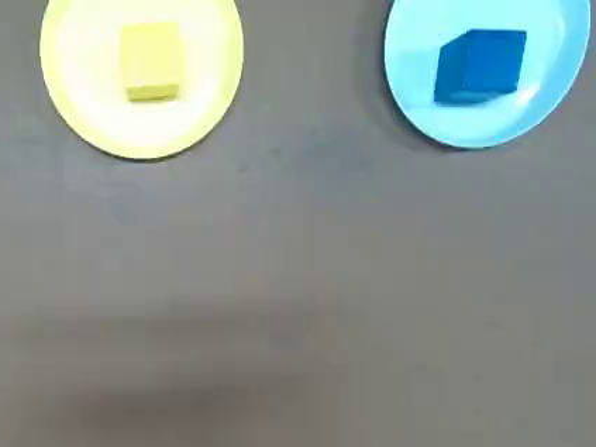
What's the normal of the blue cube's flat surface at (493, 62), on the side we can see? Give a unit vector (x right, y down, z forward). [0.22, 0.02, -0.98]
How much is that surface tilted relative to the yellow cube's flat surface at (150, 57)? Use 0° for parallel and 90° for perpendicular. 2°
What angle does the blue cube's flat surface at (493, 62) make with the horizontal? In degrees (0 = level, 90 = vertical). 3°
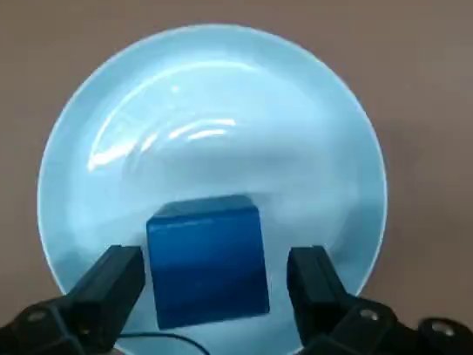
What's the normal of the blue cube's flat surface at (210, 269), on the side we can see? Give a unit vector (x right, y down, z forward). [0.09, 0.08, -0.99]
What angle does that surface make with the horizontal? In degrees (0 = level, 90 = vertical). 1°
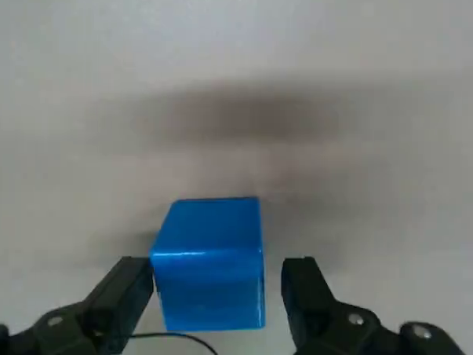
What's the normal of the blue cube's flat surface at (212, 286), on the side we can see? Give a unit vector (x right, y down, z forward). [-0.03, 0.39, -0.92]
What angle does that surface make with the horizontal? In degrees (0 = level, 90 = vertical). 1°
